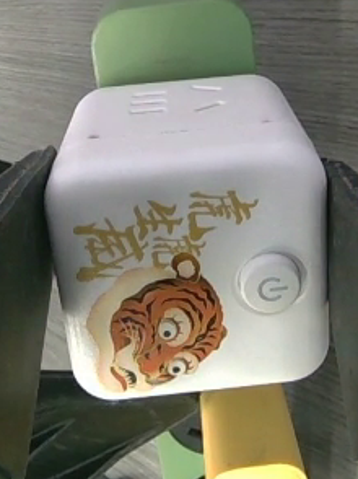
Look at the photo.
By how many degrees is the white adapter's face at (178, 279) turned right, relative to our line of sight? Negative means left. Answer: 1
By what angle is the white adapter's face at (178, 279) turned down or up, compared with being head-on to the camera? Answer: Down by 31°
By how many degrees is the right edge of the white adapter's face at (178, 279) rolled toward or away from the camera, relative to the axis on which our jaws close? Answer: Away by 3°
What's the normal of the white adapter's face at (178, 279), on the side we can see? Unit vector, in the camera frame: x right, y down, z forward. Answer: x=0.02, y=0.46, z=-0.89
